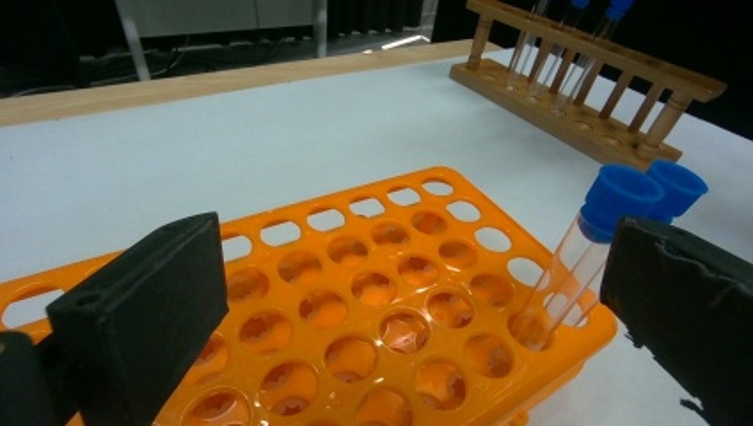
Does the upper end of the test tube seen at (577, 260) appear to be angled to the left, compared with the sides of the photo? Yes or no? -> No
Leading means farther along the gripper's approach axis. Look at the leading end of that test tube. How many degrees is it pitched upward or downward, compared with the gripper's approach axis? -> Downward by 66°
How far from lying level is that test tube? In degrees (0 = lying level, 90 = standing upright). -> 87°
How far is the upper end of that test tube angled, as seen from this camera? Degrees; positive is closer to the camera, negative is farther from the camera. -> 43
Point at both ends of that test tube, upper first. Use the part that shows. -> (631, 167) and (525, 346)
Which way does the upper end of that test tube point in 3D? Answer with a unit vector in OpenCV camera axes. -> x=0.05, y=-0.75, z=-0.66
